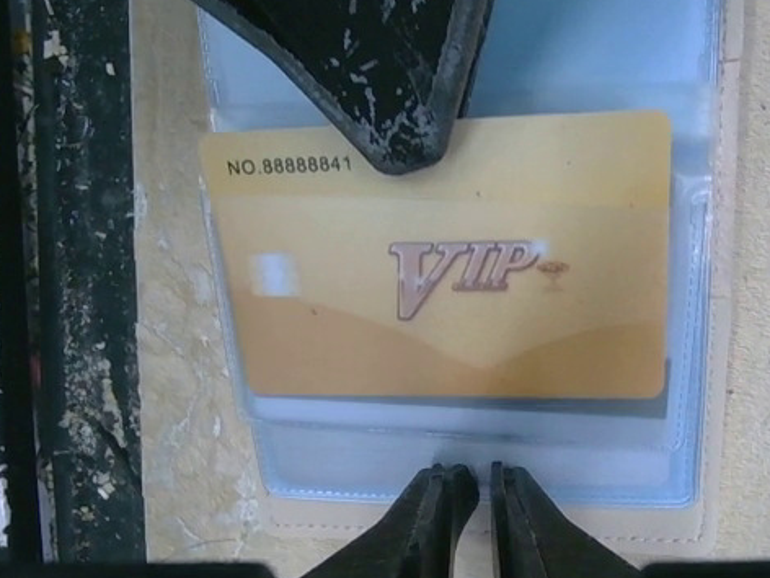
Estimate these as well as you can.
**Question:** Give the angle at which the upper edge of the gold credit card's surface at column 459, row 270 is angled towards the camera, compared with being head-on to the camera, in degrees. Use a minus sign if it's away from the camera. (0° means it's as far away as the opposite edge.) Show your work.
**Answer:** Normal (right, down, forward): x=-0.32, y=0.32, z=-0.89
Result: 18

